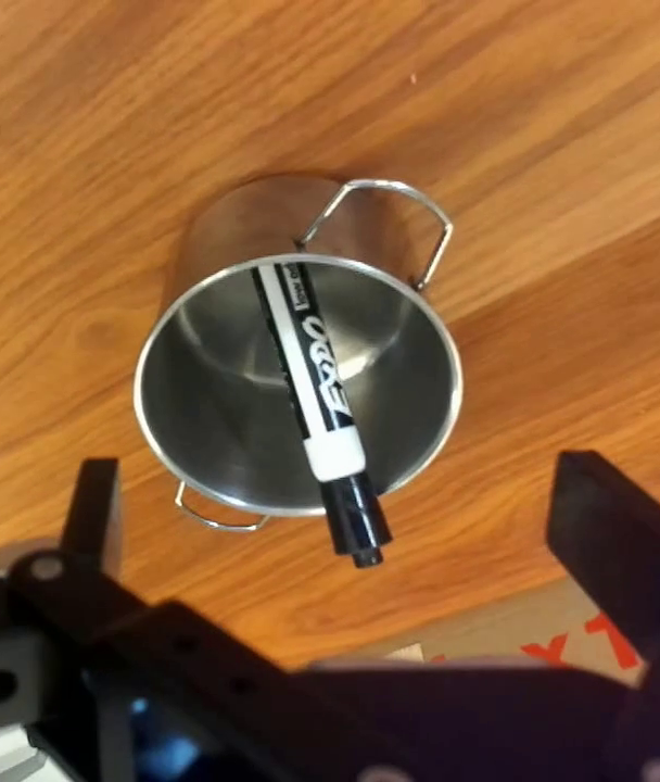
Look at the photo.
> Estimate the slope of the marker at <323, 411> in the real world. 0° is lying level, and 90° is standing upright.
37 degrees.
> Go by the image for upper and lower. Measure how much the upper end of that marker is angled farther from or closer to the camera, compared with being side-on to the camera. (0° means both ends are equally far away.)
1 degree farther.
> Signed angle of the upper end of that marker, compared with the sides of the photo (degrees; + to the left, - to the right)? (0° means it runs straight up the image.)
17
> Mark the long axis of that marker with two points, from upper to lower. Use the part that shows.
<277, 260> and <370, 566>
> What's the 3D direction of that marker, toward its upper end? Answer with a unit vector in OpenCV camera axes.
x=-0.29, y=-0.96, z=0.04
